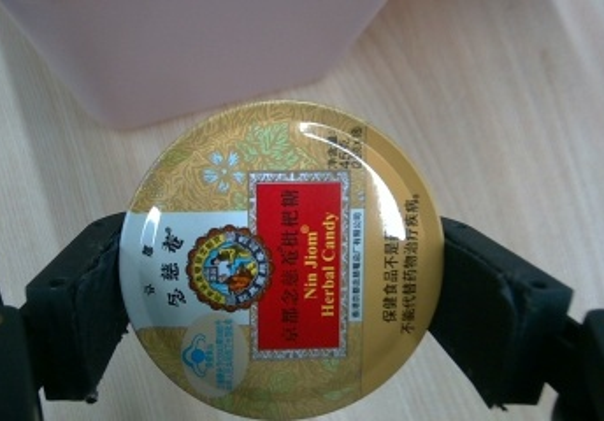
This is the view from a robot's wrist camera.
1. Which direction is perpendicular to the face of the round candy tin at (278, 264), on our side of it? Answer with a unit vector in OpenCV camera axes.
x=0.17, y=0.06, z=-0.98
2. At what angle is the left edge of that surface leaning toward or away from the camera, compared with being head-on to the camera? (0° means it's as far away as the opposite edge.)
toward by 6 deg
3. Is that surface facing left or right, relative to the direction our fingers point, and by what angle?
0 deg
